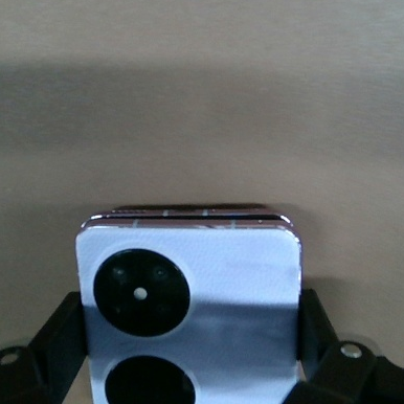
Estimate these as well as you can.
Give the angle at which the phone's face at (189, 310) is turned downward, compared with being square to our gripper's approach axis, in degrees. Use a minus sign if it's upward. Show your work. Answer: Normal (right, down, forward): (-0.06, 0.29, -0.96)
Fingers: (0.03, -0.23, 0.97)
Result: 4
